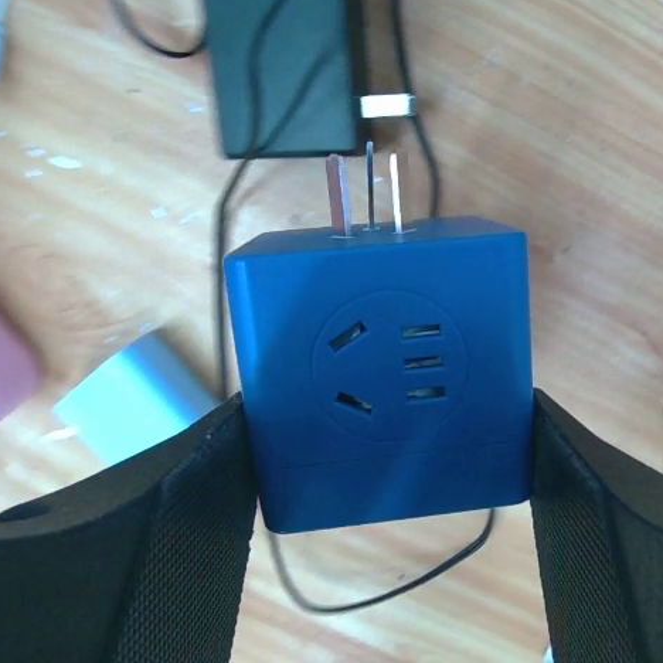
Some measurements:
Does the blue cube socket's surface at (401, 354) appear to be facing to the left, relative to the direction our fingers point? no
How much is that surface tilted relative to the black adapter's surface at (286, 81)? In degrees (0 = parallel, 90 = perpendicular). 15 degrees
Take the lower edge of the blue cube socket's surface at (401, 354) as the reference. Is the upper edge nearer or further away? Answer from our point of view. nearer
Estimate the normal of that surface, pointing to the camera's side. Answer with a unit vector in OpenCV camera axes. x=-0.04, y=0.21, z=-0.98
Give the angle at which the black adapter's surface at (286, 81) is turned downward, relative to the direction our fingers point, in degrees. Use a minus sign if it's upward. -32
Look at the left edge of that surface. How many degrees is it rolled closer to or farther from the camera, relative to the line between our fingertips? 8 degrees farther from the camera
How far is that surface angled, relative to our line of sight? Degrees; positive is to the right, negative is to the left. -20
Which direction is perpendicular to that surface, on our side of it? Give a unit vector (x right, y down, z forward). x=-0.27, y=0.31, z=-0.91
